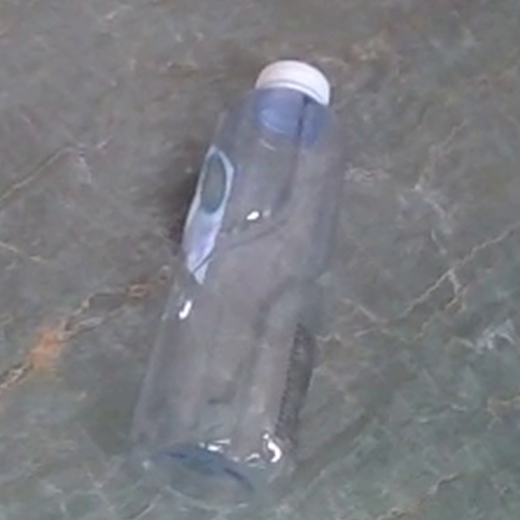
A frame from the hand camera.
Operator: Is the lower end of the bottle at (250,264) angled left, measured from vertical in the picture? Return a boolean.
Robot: True
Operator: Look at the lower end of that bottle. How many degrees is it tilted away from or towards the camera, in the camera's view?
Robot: Towards by 37°
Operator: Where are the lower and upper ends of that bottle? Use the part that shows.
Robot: (206,480) and (291,59)
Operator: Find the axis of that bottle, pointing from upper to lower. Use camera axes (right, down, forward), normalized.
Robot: [-0.16, 0.80, -0.58]
